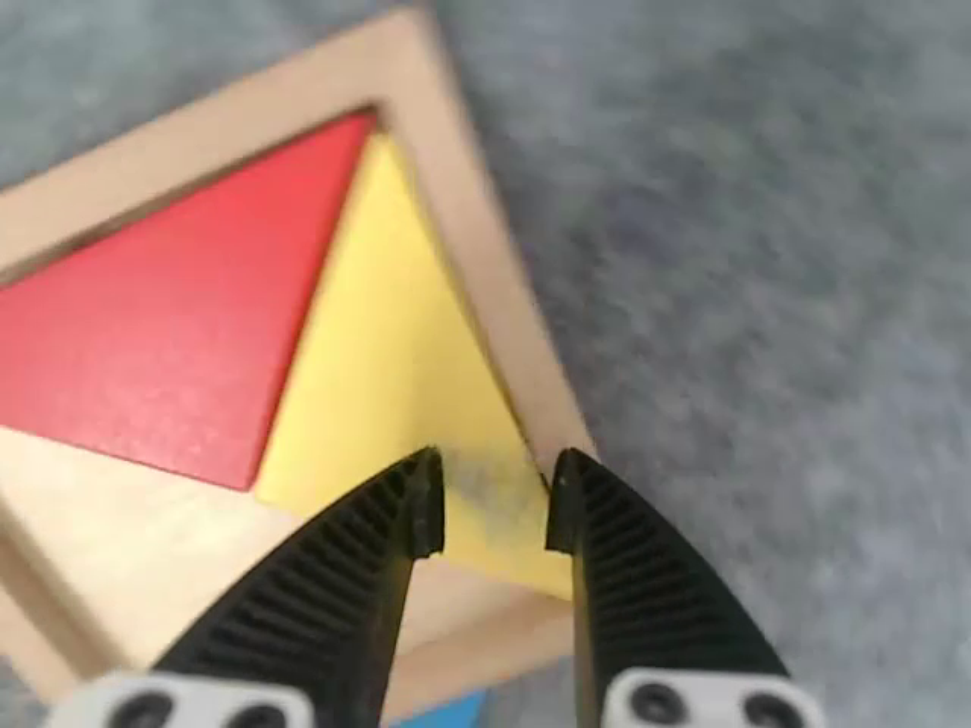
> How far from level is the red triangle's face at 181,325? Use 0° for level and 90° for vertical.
1 degree.
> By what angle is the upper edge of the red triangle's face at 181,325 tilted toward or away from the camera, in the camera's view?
Toward the camera by 17 degrees.
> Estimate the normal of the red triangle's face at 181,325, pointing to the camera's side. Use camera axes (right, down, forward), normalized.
[0.06, 0.32, -0.94]
